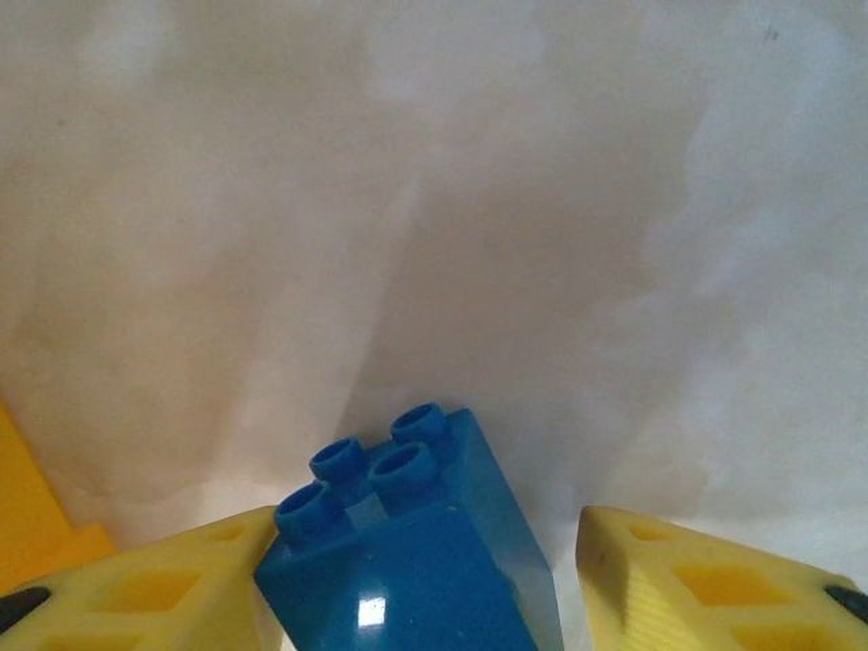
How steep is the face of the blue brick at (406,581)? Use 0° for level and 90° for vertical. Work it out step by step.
Normal (right, down, forward): [-0.09, 0.19, -0.98]
Up: [-0.11, 0.20, -0.97]
Result: 1°.
